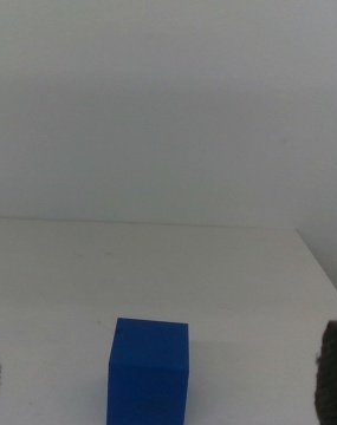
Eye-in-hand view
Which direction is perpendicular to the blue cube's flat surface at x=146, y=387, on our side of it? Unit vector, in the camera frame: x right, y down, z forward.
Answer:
[-0.02, 0.38, -0.92]
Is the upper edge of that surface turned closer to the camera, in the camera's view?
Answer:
yep
